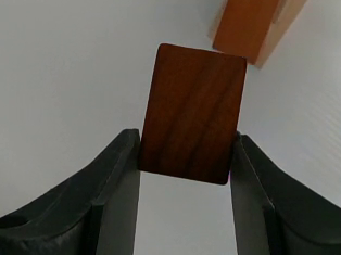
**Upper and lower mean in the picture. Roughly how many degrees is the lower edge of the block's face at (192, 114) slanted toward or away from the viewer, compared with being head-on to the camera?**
2° toward the viewer

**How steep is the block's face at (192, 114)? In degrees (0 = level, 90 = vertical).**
25°

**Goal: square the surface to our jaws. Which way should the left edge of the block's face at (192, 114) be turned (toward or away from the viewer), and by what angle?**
turn it 1° toward the viewer

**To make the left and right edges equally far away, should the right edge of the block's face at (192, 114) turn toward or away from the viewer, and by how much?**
0°

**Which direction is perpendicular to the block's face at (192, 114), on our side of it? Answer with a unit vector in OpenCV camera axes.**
(-0.06, -0.01, -1.00)

